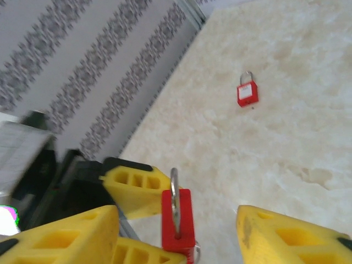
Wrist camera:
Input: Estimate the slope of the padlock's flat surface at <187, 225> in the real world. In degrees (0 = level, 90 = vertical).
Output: 41 degrees.
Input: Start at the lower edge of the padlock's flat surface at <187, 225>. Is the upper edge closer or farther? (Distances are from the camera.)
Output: Farther.
